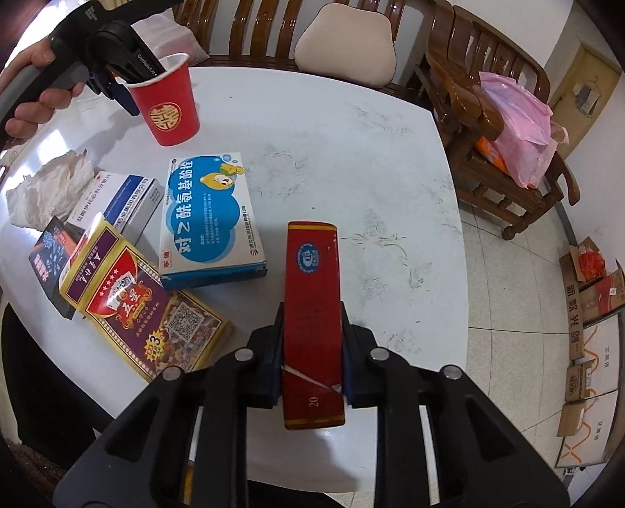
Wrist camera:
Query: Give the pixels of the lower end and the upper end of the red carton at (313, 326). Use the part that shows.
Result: (315, 430) and (310, 221)
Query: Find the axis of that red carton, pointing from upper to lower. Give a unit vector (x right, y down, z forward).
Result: (0.02, 0.90, -0.44)
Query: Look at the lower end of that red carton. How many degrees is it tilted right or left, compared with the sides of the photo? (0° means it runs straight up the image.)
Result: 1 deg right
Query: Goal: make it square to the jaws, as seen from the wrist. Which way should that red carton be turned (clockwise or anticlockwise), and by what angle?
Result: turn it 2 deg clockwise
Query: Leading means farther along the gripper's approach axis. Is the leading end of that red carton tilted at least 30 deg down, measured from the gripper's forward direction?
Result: no
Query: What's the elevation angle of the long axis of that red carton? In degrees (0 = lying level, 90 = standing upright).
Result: 0 deg
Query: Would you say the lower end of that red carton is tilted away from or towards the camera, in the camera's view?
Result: towards the camera
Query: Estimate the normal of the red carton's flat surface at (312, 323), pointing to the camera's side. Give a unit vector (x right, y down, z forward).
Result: (0.09, -0.44, -0.89)
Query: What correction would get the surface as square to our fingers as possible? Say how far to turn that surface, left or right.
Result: turn it 7 deg left
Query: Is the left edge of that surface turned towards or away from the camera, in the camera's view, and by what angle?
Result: 5 deg towards the camera
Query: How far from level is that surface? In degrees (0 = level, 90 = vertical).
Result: 3 deg
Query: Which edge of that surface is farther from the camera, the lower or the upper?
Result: the upper edge
